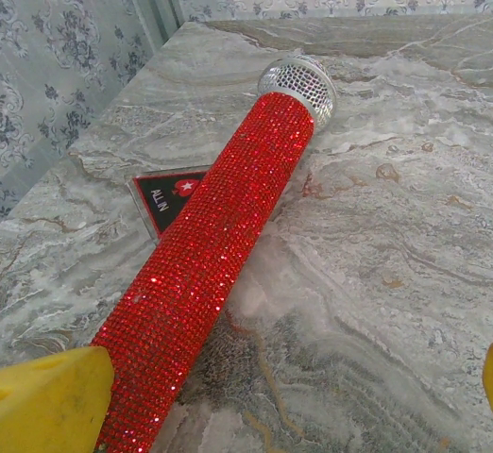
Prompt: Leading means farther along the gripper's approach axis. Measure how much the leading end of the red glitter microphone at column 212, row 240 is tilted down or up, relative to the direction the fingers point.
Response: 30° up

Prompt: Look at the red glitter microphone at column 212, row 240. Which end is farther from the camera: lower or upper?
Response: The upper end

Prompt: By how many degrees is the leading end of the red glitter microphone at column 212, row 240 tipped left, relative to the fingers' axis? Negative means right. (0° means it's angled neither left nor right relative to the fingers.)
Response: -23

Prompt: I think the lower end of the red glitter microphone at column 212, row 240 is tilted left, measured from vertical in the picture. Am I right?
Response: Yes

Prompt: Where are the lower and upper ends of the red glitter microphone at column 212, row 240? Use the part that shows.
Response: column 91, row 448 and column 316, row 62

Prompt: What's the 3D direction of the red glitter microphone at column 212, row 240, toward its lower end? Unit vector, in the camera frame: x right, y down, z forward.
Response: [-0.41, 0.77, -0.48]

